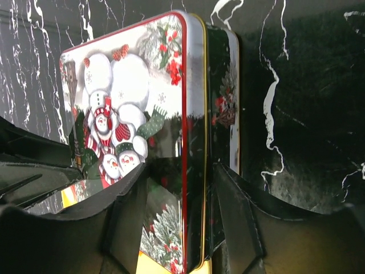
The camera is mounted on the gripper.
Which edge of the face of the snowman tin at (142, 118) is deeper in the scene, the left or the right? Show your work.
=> Normal (right, down, forward): [-0.63, 0.13, -0.76]
Result: left
